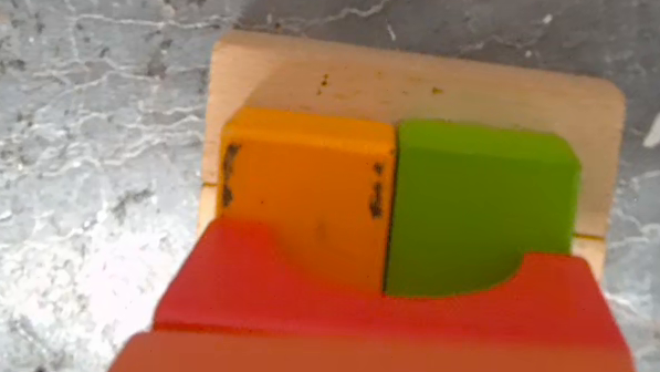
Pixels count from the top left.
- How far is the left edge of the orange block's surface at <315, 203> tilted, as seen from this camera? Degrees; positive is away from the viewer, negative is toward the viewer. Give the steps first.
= Normal (right, down, forward): (-0.10, 0.29, -0.95)
Result: 7
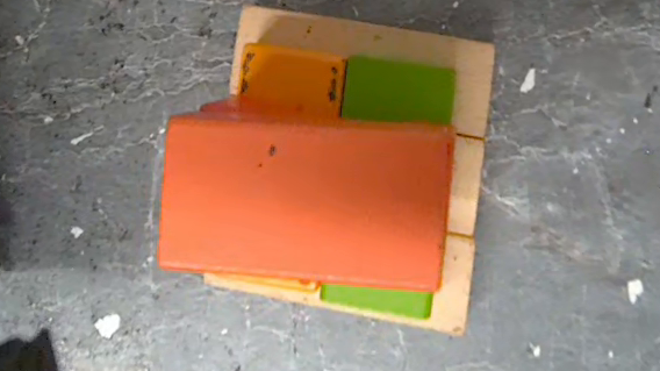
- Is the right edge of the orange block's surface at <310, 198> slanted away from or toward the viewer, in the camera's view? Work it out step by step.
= Normal (right, down, forward): (-0.16, 0.15, -0.98)
Result: Toward.
